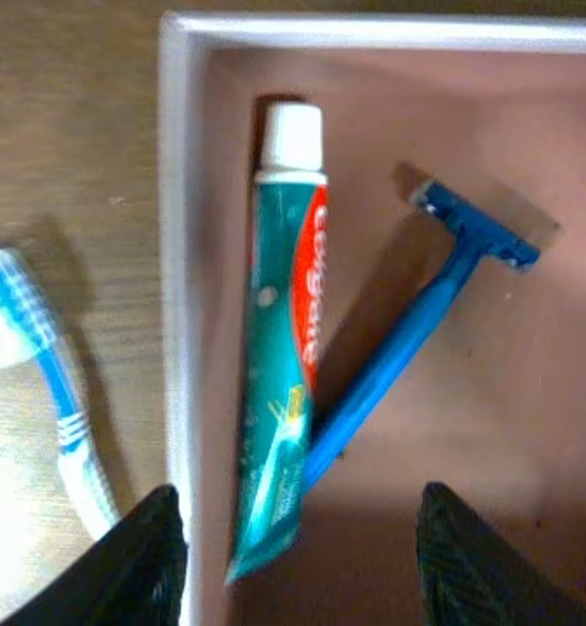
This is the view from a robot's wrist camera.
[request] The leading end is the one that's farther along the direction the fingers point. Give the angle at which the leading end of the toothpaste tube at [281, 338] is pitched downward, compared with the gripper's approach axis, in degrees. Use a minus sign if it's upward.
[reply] -73
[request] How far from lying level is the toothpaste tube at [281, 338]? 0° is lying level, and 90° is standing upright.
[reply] 5°
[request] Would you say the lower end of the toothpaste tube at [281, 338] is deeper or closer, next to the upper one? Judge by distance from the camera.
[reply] deeper
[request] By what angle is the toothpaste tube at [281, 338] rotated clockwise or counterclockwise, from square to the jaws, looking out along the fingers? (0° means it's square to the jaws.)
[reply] 4° clockwise
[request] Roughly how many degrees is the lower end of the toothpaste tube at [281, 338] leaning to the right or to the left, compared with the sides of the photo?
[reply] 4° to the left
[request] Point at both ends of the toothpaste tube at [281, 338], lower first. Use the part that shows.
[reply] [265, 581] and [296, 103]
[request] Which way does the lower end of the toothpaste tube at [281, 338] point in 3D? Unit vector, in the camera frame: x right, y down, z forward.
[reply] [-0.07, 0.98, 0.16]
